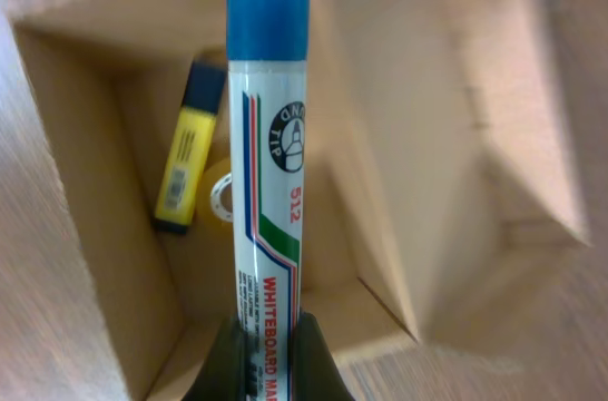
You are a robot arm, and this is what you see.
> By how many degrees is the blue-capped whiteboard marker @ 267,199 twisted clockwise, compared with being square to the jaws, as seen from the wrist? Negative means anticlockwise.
0
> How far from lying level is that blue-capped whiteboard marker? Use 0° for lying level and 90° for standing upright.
14°
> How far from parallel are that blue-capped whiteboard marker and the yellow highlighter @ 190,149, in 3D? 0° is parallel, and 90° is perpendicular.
20°
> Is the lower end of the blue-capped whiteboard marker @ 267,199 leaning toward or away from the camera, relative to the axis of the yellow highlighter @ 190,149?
away
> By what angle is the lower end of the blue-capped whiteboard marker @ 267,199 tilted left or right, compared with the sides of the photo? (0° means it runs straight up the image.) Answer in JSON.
{"direction": "none", "degrees": 0}
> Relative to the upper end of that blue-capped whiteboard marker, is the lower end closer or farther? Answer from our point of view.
farther
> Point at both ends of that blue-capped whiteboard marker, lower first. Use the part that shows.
268,399 and 267,0
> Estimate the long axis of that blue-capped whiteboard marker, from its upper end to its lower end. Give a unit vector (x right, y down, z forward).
x=-0.03, y=0.95, z=0.30
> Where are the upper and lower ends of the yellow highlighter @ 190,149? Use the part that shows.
211,65 and 169,231
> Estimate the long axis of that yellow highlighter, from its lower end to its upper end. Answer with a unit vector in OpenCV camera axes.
x=0.26, y=-0.96, z=-0.05
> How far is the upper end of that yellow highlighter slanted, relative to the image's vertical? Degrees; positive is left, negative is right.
-14
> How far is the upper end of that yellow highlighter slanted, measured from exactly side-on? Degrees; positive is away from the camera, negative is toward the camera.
0
